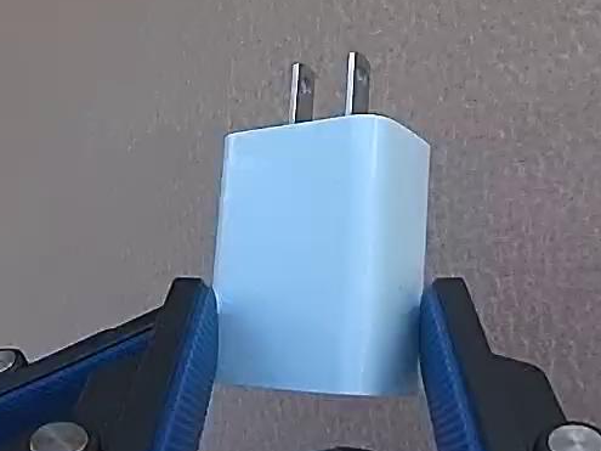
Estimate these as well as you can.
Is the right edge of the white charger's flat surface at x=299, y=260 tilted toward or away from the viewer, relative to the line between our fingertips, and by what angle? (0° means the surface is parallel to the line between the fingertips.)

Toward by 28°

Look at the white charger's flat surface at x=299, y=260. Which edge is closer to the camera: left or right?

Right

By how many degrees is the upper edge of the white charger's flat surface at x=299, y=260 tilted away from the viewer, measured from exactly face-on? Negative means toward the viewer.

10

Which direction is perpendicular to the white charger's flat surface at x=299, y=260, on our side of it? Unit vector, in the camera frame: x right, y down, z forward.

(-0.48, -0.19, -0.85)

